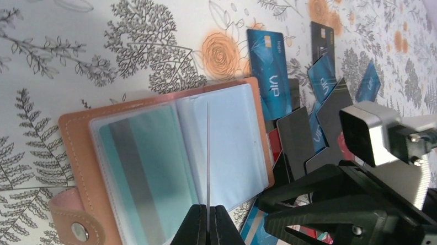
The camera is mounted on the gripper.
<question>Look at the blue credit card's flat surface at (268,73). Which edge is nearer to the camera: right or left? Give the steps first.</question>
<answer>Normal (right, down, forward): (0.63, -0.02, -0.78)
Result: the left edge</answer>
